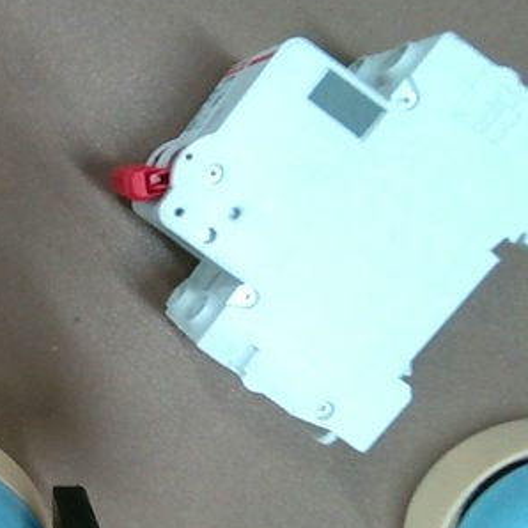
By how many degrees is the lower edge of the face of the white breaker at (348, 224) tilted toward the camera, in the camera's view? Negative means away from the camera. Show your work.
Normal (right, down, forward): (0.32, 0.14, -0.94)
Result: -5

